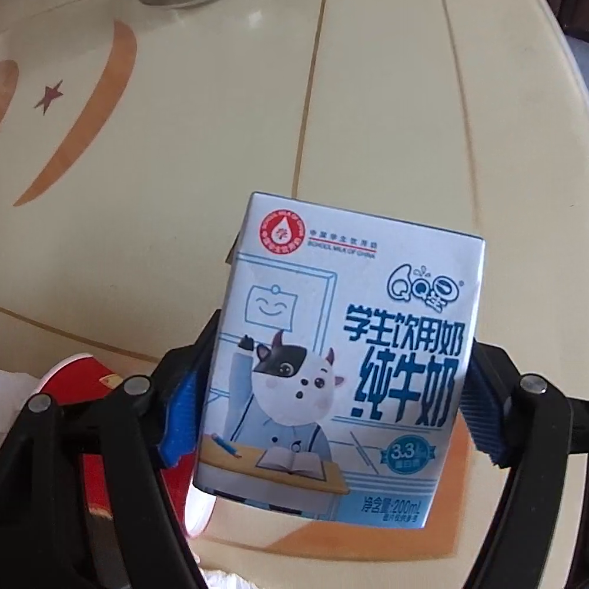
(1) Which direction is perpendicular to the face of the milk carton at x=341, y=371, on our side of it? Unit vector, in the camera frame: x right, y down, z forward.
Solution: (-0.08, -0.05, -1.00)
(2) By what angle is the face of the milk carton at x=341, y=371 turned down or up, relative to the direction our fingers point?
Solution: 29 degrees up
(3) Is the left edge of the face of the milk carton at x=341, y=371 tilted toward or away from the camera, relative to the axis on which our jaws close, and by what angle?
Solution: 2 degrees toward
